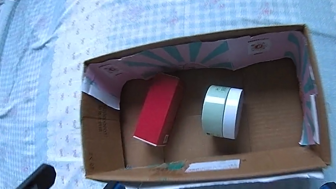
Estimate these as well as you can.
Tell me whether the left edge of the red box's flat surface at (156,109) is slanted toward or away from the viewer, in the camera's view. Away
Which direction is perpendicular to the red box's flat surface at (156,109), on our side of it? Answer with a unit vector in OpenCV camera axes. [-0.31, -0.21, -0.93]
